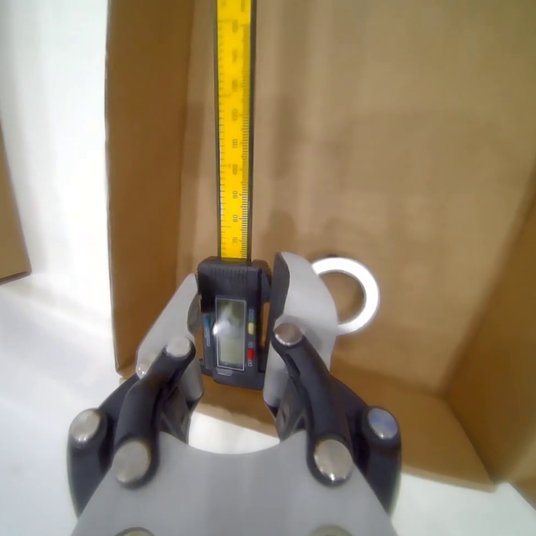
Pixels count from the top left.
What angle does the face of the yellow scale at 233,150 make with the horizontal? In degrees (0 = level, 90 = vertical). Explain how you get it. Normal (right, down, forward): [0.02, 0.29, -0.96]
Up: [-0.17, 0.26, -0.95]
Result: 11°.
